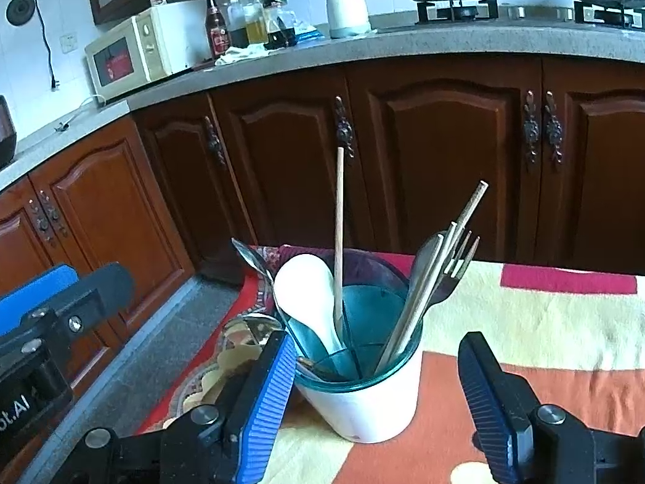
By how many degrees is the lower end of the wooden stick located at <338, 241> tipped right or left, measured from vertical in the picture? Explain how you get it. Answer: Ends: lower <337, 336>; upper <341, 147>
Result: Left by 1°.
